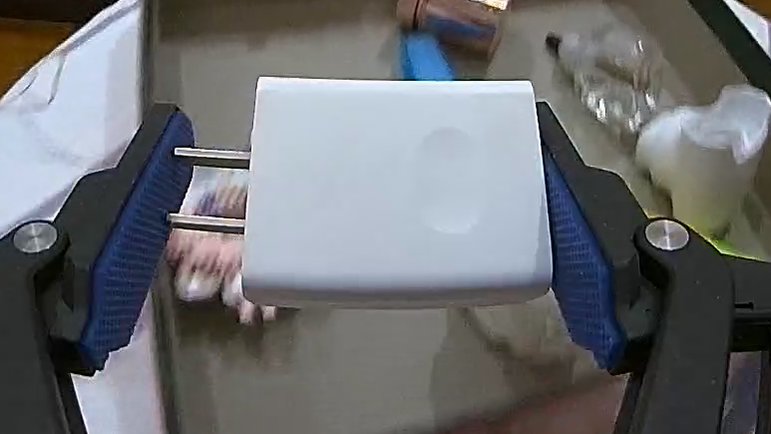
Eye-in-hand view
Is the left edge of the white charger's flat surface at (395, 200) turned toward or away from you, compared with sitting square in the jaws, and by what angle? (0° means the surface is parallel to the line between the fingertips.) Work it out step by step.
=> Normal (right, down, forward): (0.10, -0.27, -0.96)
Line between the fingertips: (1.00, -0.01, 0.08)
Result: toward me by 1 degree
